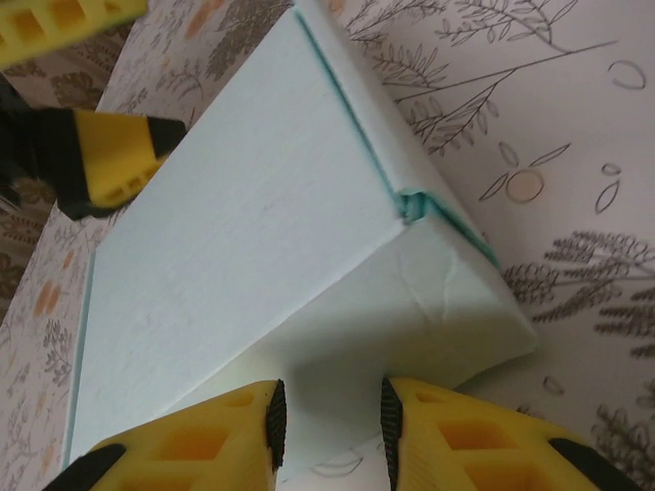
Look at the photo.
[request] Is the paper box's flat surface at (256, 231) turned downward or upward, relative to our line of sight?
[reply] Up.
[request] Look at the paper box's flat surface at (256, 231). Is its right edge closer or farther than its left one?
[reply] Closer.
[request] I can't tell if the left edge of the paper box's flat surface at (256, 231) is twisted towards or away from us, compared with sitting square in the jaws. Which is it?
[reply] Away.
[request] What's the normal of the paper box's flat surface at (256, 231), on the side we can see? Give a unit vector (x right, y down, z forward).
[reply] [-0.67, -0.32, -0.68]
